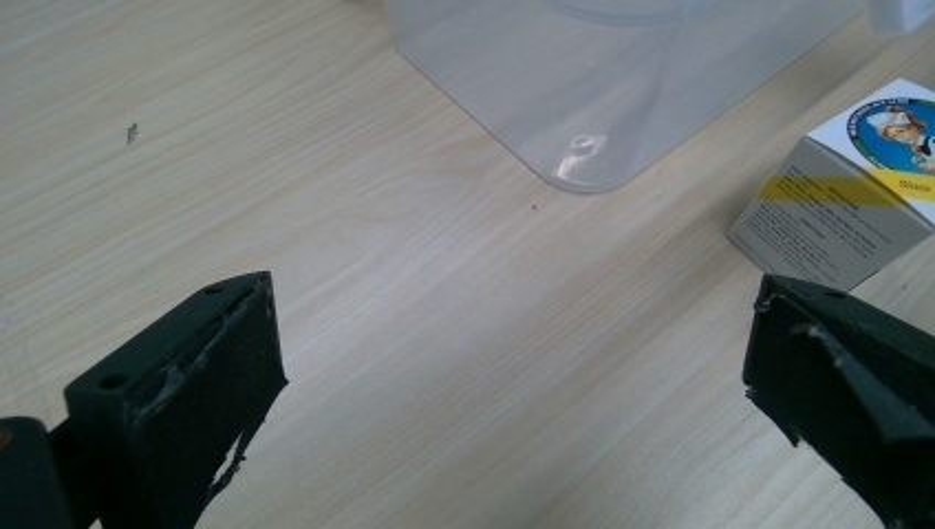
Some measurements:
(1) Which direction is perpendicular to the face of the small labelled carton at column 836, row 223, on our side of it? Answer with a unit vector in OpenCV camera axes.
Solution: (-0.86, 0.47, -0.20)
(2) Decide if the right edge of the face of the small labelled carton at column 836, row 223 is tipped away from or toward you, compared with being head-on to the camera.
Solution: Toward
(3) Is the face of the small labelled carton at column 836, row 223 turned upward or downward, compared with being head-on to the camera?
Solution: Down
